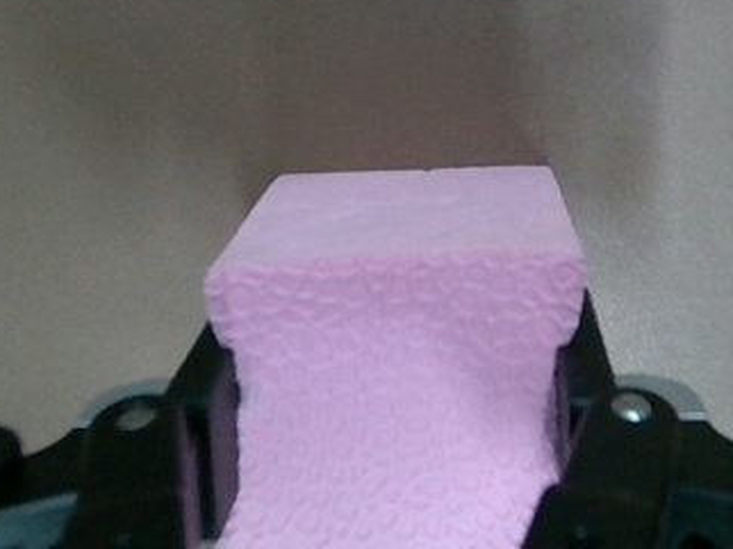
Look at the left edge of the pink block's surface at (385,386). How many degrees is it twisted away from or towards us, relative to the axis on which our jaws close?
1 degree towards us
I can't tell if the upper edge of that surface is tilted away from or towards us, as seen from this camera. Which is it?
Towards us
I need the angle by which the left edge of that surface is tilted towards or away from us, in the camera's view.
3 degrees away from us
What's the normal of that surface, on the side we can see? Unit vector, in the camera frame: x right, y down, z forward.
(-0.08, 0.37, -0.93)
